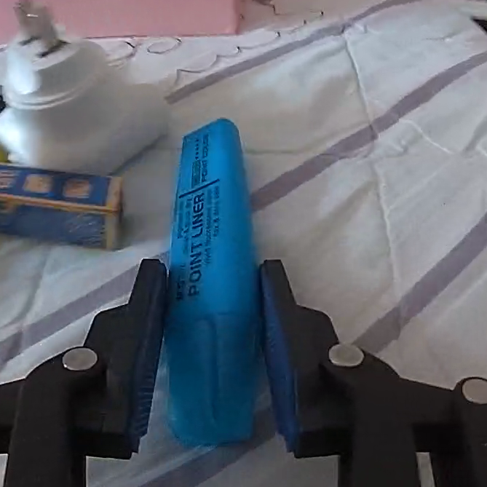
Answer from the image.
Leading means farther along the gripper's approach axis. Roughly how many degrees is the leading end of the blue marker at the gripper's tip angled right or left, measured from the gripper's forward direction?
0°

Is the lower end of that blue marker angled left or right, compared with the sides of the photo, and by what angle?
0°

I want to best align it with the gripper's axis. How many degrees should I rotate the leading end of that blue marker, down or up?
turn it down by 30°

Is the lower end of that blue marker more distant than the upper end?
no

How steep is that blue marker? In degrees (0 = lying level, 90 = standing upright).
2°

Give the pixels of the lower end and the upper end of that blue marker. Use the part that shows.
column 214, row 446 and column 213, row 119

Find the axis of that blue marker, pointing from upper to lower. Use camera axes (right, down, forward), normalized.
[0.05, 0.82, -0.58]

